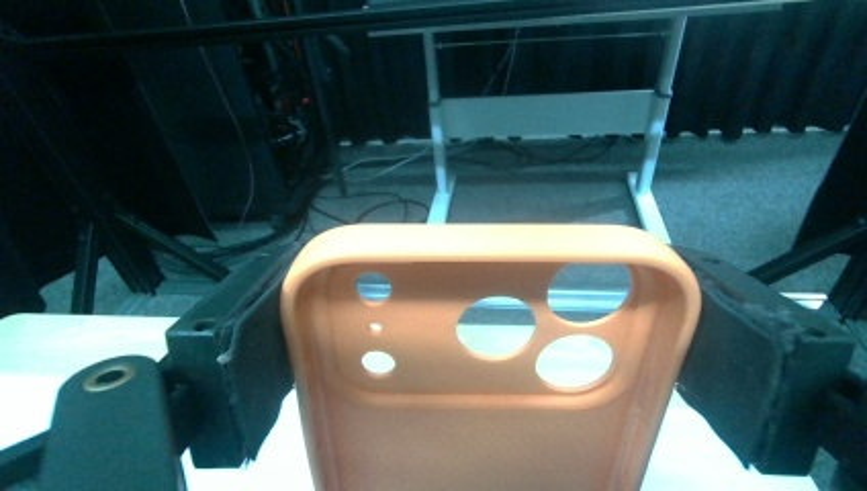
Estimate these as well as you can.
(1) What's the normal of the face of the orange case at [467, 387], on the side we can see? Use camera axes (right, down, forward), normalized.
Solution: (-0.02, 0.38, -0.93)
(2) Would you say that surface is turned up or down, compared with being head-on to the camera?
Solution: Down
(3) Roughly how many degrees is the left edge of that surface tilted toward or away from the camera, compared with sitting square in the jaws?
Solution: Away from the camera by 2°
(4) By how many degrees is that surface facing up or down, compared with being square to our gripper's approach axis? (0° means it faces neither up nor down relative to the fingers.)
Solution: Down by 4°
